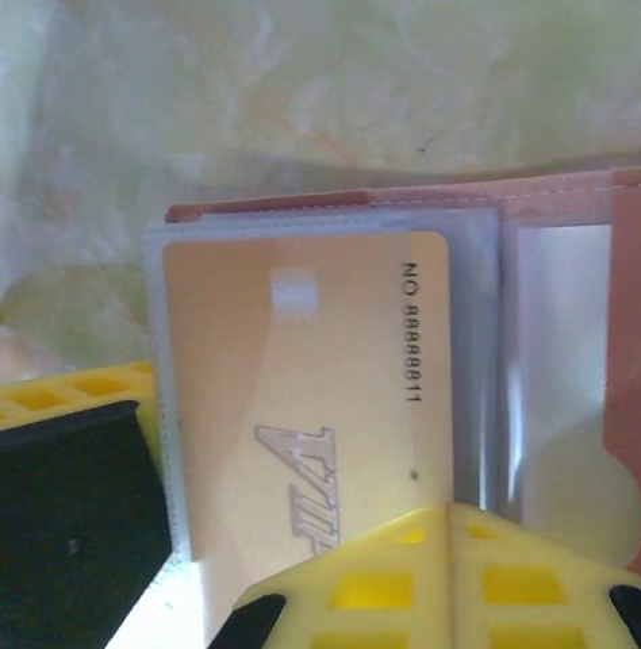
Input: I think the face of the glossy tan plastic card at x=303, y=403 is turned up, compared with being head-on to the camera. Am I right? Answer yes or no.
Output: No.
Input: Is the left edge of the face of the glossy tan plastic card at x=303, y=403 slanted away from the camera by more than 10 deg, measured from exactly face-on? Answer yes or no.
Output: Yes.
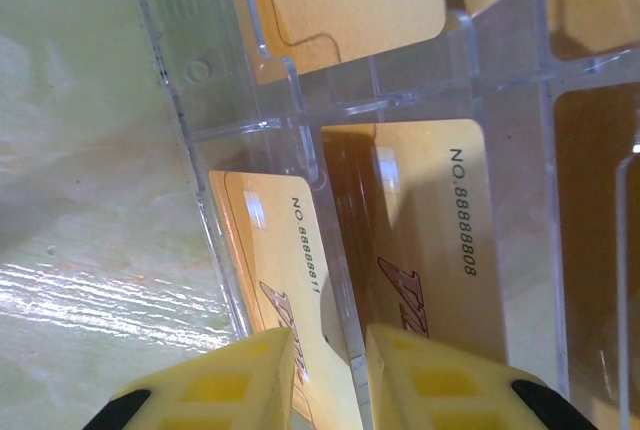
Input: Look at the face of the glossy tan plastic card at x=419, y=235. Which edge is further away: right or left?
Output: Left.
